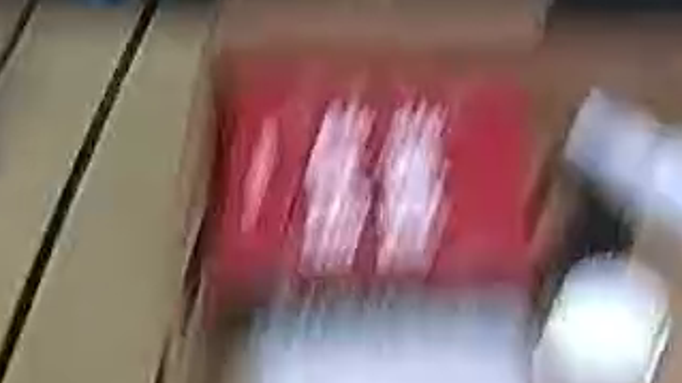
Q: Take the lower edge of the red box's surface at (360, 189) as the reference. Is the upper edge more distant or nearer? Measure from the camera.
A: more distant
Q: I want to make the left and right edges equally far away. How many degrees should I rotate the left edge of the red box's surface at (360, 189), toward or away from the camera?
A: turn it 2 degrees away from the camera
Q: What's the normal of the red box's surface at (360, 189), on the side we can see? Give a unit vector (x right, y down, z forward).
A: x=0.01, y=-0.75, z=-0.66
